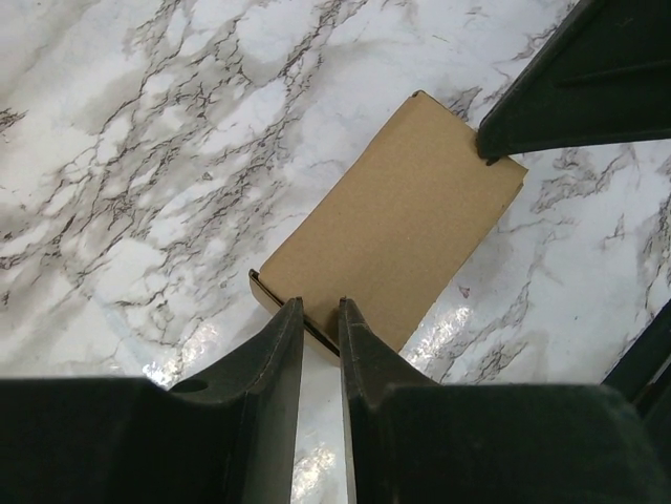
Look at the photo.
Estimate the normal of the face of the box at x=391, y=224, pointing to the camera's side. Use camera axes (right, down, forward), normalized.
x=0.06, y=-0.25, z=-0.97
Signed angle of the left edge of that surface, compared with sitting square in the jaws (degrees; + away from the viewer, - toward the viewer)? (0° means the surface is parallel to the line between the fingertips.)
-4
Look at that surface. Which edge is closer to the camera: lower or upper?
Lower.
